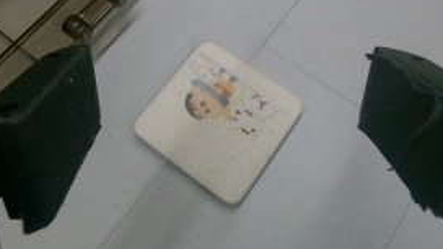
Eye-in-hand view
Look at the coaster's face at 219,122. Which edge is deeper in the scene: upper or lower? Upper
